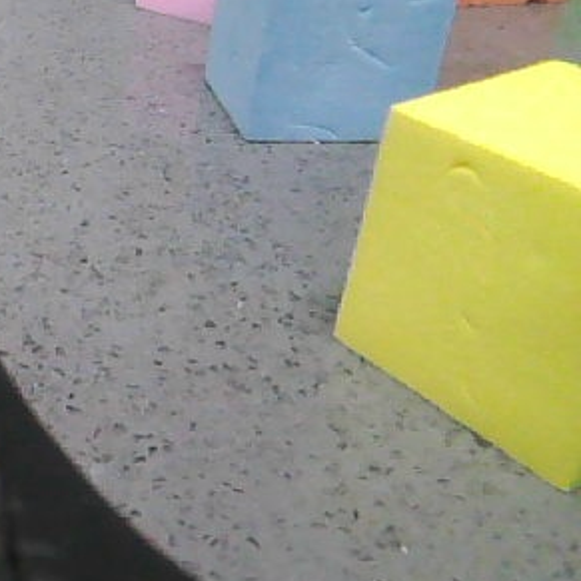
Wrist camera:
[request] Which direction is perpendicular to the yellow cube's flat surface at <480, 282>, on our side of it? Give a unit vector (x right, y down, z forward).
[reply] x=-0.69, y=0.26, z=-0.68
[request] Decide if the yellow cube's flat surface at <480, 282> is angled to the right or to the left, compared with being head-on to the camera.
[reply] Left.
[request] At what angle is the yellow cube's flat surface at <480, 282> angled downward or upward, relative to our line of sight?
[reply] Down by 18°.
